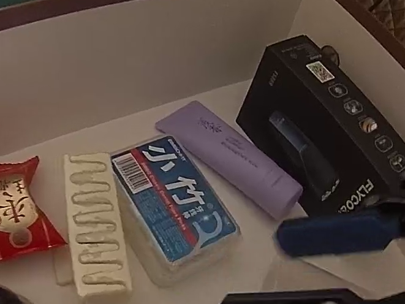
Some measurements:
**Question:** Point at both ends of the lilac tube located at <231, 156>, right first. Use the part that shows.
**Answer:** <293, 209> and <168, 105>

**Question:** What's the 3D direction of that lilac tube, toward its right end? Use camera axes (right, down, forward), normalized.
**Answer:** [0.69, 0.57, -0.45]

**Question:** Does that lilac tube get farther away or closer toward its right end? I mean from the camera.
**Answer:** closer

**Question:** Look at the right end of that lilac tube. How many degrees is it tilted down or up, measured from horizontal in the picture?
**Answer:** down by 40 deg

